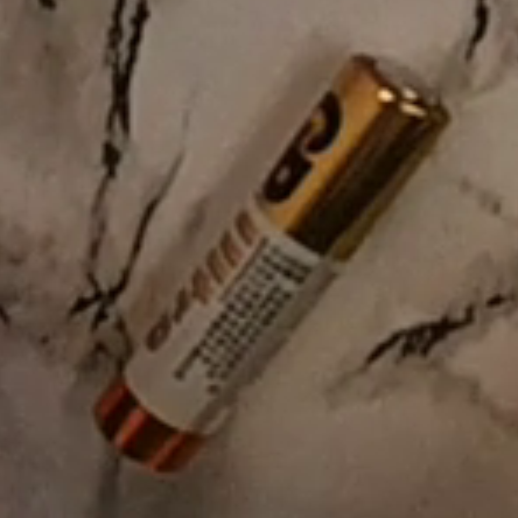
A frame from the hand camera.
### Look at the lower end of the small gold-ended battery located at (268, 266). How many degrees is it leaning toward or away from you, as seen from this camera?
22° away

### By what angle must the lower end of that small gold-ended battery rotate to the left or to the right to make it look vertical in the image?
Turn it 37° right

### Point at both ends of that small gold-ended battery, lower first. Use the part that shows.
(122, 453) and (407, 75)

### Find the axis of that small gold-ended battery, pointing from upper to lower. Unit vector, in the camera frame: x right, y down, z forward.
[-0.55, 0.75, 0.36]

